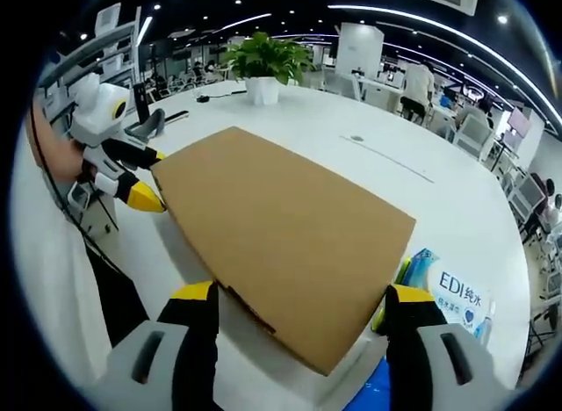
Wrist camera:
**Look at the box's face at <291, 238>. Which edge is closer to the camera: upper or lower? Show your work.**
Normal (right, down, forward): [-0.01, -0.69, -0.72]
Result: Lower

